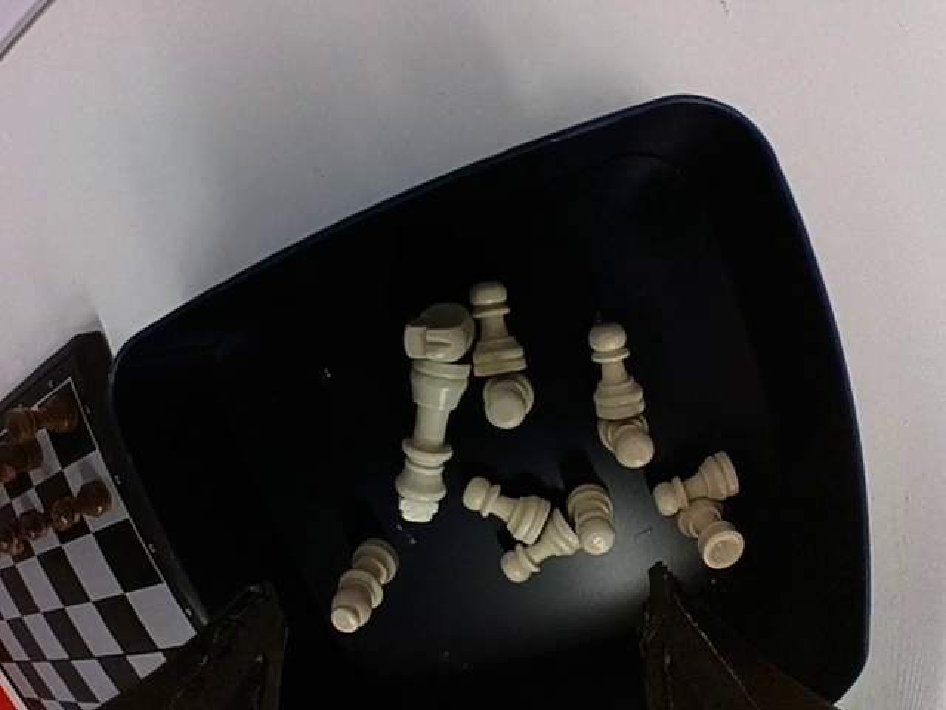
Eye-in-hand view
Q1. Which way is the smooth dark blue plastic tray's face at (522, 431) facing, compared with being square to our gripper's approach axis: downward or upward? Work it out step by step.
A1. Normal (right, down, forward): x=-0.11, y=0.11, z=-0.99
Fingers: x=-0.03, y=-0.44, z=0.90
Result: up

